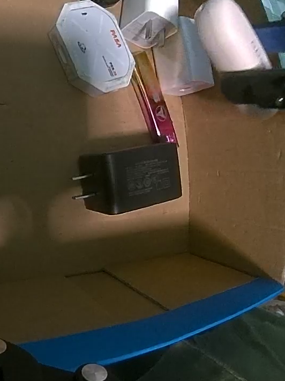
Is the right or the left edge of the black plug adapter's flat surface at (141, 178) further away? the right edge
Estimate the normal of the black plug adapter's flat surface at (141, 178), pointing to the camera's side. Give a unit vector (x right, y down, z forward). [0.58, 0.05, -0.81]
